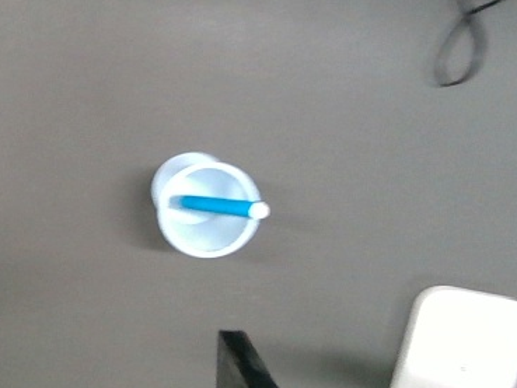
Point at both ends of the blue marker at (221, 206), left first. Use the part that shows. (175, 200) and (269, 212)
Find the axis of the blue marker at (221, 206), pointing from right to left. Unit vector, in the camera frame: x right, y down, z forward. x=-0.87, y=-0.08, z=0.49
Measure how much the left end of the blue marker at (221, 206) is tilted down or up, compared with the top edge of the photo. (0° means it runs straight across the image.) Up by 7°
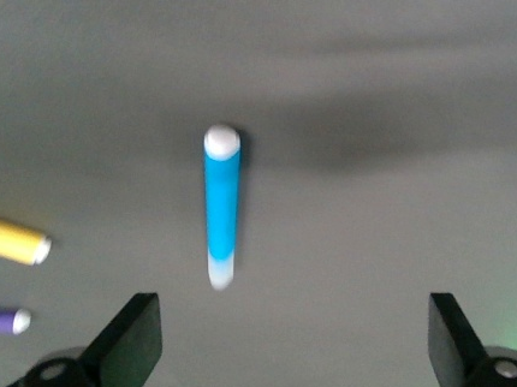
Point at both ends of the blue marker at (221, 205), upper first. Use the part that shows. (222, 125) and (219, 289)
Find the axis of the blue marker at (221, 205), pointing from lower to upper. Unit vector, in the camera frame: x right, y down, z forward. x=0.07, y=-0.58, z=-0.81
